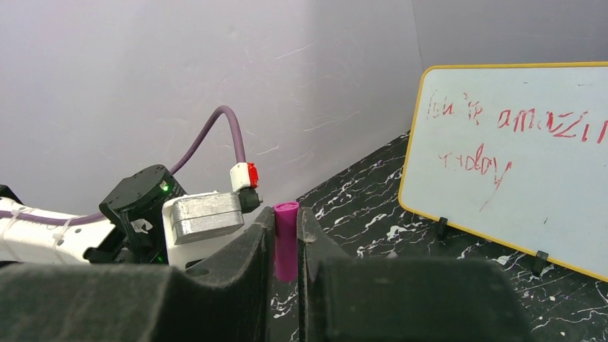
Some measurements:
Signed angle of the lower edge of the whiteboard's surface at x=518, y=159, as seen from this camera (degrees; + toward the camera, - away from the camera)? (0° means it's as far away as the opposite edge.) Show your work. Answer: Normal (right, down, forward): [-0.75, 0.03, -0.66]
Result: 0
